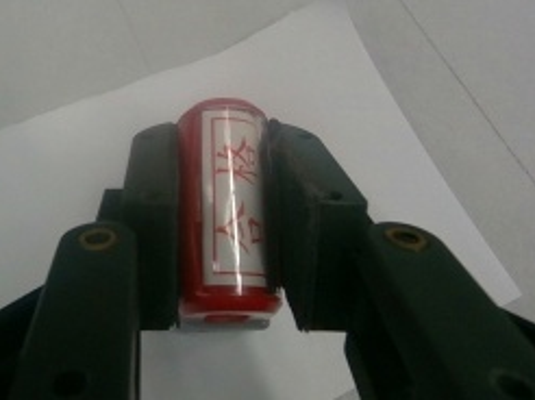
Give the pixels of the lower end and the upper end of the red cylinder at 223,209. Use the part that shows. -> 232,327 and 215,99
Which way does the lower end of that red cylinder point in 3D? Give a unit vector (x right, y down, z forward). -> x=0.10, y=0.95, z=-0.31
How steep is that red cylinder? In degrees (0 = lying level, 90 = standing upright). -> 2°
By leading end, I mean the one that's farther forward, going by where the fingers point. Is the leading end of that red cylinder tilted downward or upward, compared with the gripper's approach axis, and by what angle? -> 46° upward
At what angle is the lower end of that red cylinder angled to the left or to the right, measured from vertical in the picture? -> 4° to the right
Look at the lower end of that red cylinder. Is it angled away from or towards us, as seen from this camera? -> Towards us
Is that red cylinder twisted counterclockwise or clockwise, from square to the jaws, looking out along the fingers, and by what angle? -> 3° counterclockwise
